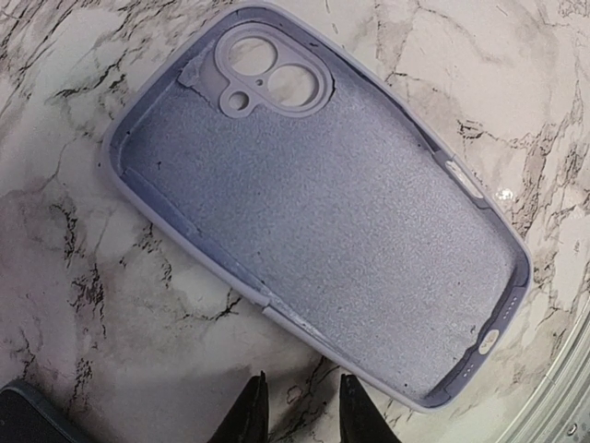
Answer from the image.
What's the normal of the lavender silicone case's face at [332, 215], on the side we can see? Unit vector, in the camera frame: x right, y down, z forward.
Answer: (0.13, -0.02, -0.99)
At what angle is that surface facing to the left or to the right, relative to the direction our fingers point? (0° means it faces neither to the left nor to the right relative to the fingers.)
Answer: 10° right.
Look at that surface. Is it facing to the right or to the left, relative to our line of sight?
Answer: Right.
